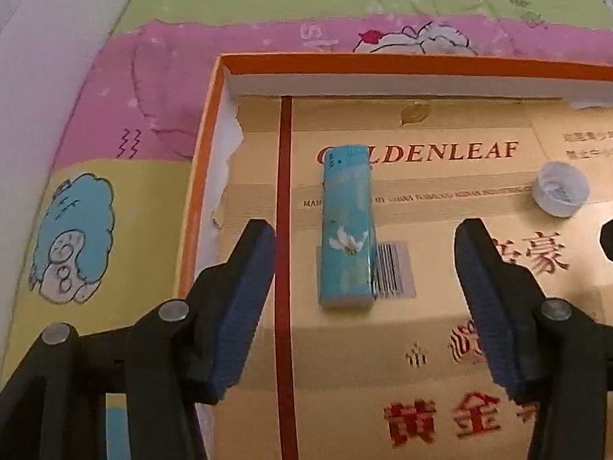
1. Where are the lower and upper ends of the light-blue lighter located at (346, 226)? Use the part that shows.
(347, 307) and (346, 144)
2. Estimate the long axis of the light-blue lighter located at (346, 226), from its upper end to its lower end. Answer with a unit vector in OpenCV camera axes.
[-0.06, 0.84, -0.54]
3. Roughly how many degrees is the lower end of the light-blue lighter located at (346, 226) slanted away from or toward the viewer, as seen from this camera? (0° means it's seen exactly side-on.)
35 degrees toward the viewer.
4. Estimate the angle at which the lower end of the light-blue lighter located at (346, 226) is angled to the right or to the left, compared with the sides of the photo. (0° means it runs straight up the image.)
0 degrees.
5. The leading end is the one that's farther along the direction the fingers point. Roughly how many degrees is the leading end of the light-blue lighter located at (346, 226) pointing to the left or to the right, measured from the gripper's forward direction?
2 degrees to the left.
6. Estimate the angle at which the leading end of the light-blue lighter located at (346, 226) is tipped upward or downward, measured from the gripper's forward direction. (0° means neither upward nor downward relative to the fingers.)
27 degrees upward.
